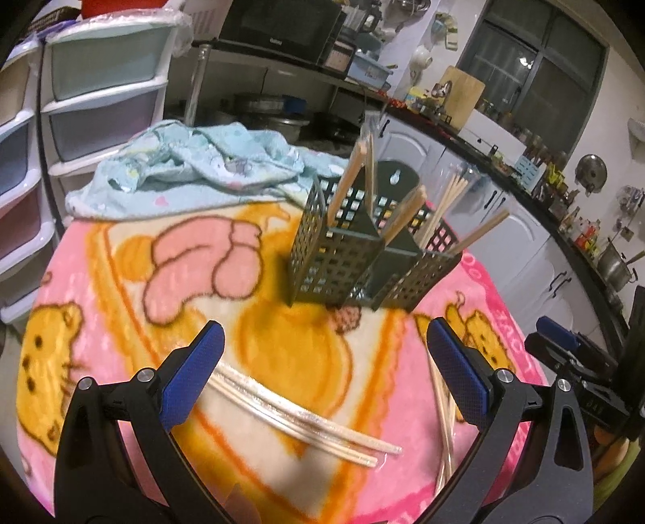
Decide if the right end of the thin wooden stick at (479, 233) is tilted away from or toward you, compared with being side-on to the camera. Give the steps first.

Ends: right (508, 211); left (449, 254)
Axis, left to right (right, down, forward): [0.47, -0.48, -0.74]
Result: toward

